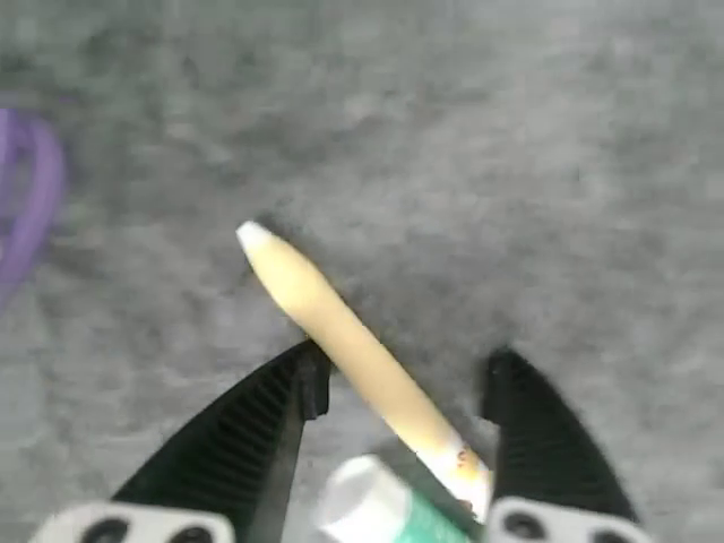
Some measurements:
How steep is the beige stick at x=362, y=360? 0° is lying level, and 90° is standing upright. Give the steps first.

Ends: lower x=493, y=510; upper x=243, y=223
Axis, upper to lower (right, down, forward): (0.62, 0.75, 0.24)
Up: (-0.01, 0.39, -0.92)
Result: 3 degrees

